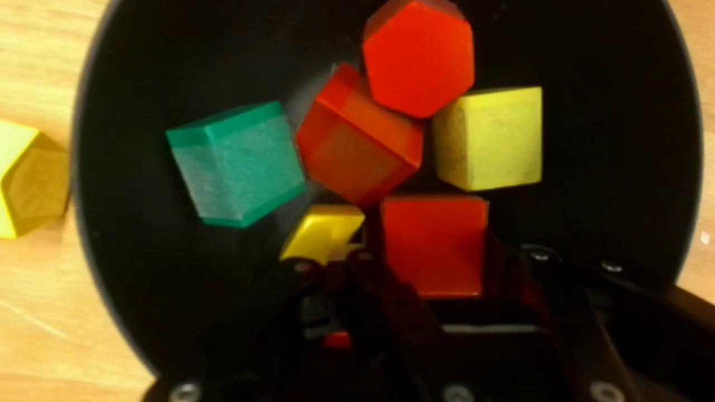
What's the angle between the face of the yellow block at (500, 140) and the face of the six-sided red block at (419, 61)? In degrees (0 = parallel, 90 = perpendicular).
28°
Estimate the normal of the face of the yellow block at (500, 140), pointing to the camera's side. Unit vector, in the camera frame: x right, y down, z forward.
(0.06, 0.19, -0.98)
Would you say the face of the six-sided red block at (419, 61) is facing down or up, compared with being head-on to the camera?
Down
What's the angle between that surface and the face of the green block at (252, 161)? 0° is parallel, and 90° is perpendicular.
62°
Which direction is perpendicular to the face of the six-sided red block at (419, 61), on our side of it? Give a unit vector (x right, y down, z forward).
(-0.08, 0.60, -0.79)
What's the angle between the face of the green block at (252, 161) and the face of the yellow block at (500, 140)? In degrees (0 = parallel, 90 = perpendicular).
45°
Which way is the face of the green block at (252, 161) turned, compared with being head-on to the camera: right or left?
Right
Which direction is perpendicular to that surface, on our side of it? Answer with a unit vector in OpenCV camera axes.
(0.73, -0.03, -0.69)
